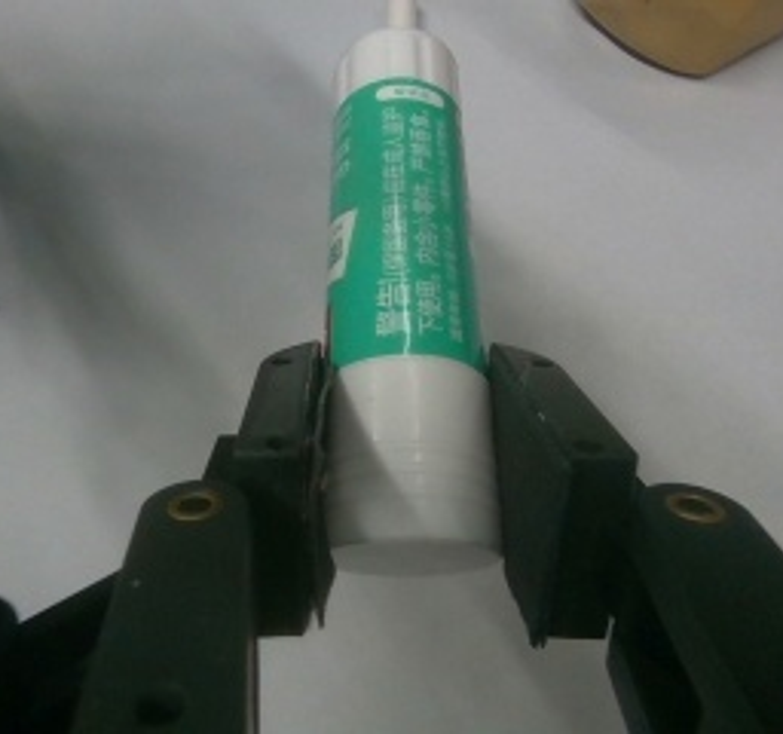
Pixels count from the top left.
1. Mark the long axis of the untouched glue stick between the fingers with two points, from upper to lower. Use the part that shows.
387,2 and 412,573
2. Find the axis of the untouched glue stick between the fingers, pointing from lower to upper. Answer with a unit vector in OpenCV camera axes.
[-0.03, -0.89, 0.45]
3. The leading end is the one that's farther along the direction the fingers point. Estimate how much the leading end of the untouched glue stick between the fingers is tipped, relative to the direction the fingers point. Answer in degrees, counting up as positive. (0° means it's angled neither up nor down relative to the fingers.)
46
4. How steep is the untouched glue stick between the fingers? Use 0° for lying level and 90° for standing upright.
1°
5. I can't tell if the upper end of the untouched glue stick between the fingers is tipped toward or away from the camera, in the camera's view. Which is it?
away from the camera
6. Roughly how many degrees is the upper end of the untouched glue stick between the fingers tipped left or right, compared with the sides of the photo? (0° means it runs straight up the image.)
3° left
